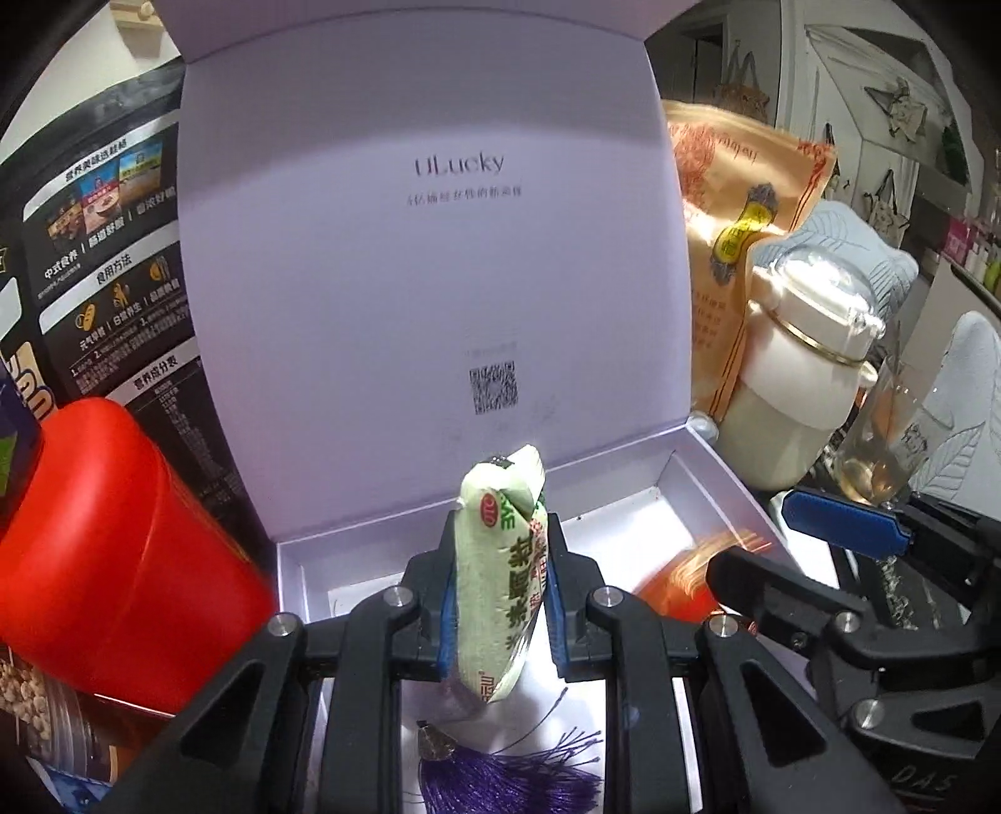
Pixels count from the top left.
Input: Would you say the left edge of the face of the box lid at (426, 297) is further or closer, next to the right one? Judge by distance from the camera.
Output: closer
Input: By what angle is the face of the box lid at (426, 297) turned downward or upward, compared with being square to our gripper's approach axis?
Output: down by 4°
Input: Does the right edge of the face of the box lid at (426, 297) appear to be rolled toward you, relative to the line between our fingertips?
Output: nope
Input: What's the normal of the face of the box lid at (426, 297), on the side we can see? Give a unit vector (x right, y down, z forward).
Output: [0.32, 0.28, -0.90]
